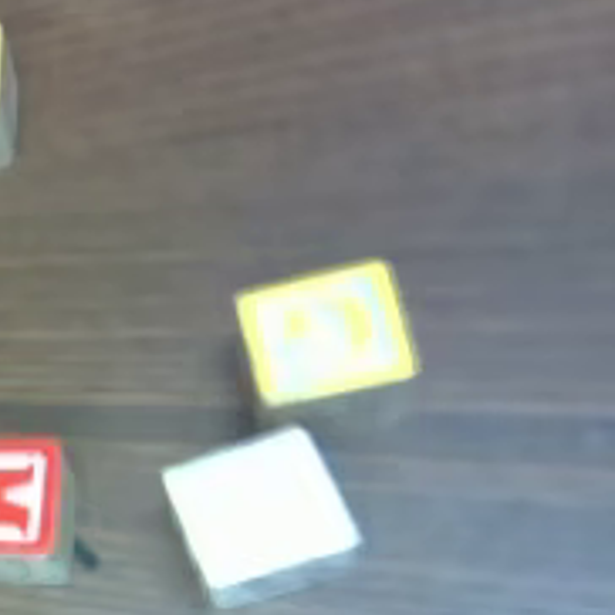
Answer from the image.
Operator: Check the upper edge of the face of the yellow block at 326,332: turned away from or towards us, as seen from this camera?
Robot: away
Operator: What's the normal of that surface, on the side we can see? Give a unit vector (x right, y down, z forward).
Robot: [-0.02, -0.44, -0.90]
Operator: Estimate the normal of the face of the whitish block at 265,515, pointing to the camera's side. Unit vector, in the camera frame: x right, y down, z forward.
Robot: [0.03, -0.37, -0.93]
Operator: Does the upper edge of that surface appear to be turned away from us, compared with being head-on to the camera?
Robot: yes
